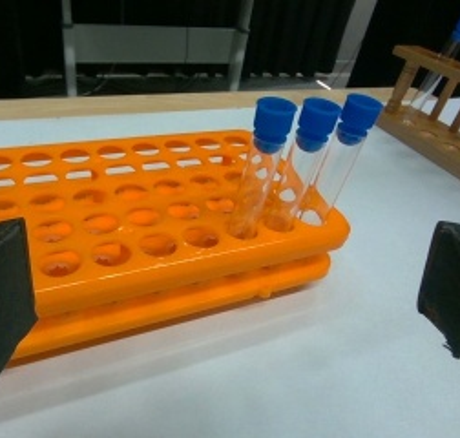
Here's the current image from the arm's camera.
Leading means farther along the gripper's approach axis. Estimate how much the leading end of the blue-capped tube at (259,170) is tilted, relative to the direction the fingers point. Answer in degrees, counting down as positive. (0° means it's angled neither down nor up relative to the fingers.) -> 63
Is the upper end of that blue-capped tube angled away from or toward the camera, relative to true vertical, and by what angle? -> toward by 7°
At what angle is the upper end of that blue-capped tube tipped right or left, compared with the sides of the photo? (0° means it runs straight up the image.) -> right by 17°
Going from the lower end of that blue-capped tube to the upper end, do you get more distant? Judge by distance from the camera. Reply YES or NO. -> NO
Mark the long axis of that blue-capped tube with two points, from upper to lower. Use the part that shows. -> (281,98) and (238,238)
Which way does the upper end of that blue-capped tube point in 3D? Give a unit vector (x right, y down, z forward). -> (0.19, -0.70, -0.69)
